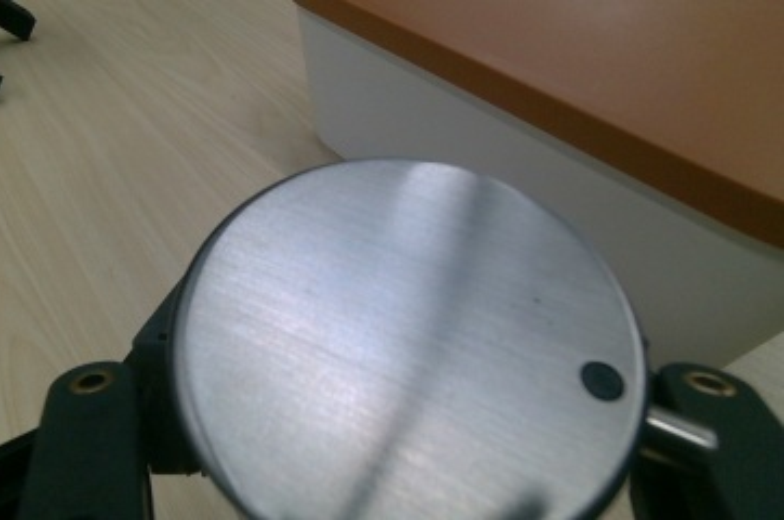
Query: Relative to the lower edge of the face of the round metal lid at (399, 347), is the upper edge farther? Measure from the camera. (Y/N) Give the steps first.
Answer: Normal (right, down, forward): [0.14, -0.56, -0.82]
Result: Y
